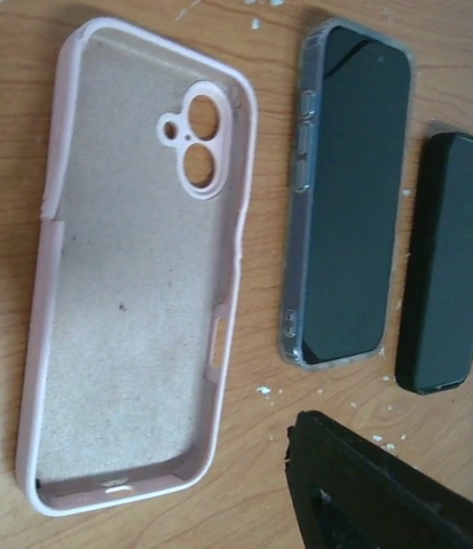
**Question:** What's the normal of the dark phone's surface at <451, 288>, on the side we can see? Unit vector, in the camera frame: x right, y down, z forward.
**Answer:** (0.71, 0.12, -0.69)

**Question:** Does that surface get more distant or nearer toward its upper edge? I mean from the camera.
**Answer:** Nearer

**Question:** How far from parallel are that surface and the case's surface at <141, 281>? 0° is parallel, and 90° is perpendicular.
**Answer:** 2°

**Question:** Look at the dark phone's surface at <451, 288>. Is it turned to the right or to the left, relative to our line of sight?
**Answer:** Right

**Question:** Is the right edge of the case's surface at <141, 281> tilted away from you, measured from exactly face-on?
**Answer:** Yes

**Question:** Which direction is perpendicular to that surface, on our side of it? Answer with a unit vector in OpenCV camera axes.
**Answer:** (0.74, 0.10, -0.67)

